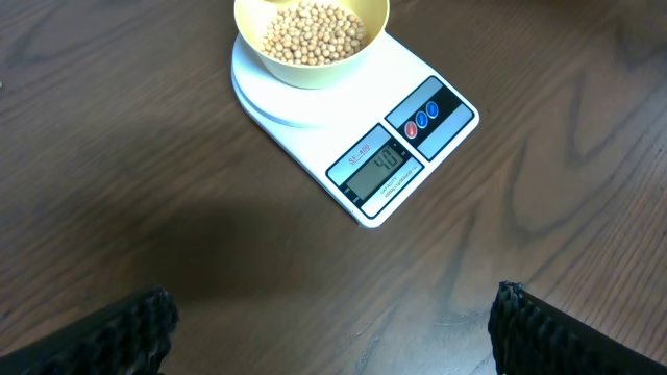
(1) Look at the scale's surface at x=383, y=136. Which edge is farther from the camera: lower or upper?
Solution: Upper.
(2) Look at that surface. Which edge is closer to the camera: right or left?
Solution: Left.
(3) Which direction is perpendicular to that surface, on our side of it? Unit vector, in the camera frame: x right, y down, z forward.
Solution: x=0.10, y=-0.26, z=-0.96
